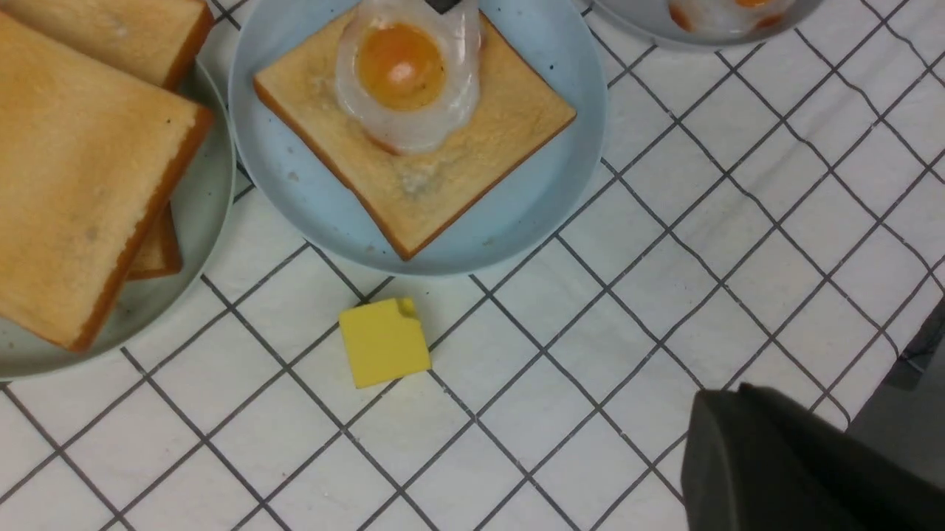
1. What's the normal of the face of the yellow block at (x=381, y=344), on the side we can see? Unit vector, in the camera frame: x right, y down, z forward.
x=0.13, y=-0.21, z=-0.97
